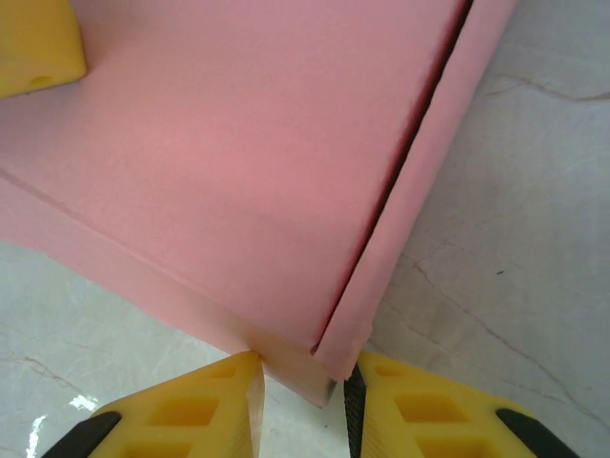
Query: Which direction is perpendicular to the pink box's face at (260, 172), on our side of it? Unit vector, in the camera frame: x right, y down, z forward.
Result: [-0.17, -0.02, -0.98]
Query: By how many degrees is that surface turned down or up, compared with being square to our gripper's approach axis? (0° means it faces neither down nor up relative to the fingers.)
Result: up by 27°
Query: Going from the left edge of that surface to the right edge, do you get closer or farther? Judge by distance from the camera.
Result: closer
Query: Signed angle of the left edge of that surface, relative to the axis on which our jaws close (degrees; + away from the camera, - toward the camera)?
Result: 10
